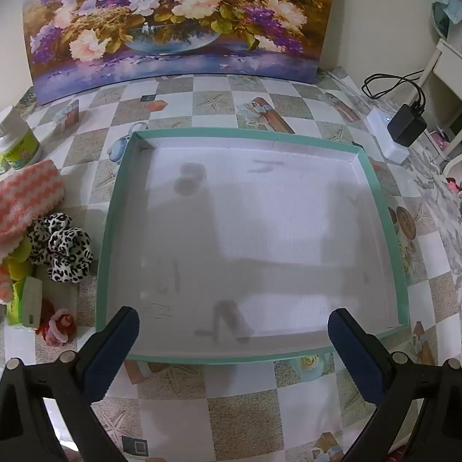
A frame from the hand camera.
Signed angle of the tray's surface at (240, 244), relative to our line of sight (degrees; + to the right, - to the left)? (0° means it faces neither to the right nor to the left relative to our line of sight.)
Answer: 8
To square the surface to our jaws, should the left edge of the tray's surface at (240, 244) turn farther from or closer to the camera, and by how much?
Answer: turn it 5° farther from the camera
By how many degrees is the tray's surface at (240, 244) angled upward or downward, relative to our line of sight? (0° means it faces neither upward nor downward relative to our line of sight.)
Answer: 20° up
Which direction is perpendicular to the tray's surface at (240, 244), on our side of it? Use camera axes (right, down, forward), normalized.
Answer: [0.09, -0.40, -0.91]
